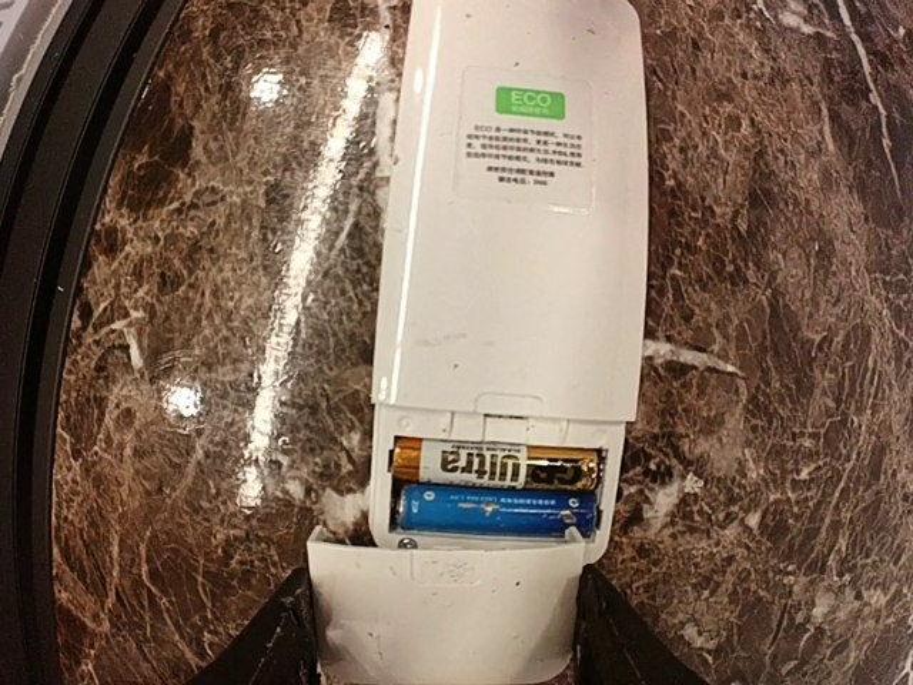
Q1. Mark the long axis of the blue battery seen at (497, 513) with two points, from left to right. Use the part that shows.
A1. (398, 506) and (597, 516)

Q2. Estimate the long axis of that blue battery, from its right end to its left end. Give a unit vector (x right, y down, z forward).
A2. [-1.00, -0.08, -0.01]

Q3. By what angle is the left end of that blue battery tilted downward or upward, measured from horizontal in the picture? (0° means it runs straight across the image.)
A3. 3° up.

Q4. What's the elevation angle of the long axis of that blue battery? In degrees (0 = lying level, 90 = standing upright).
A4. 1°.

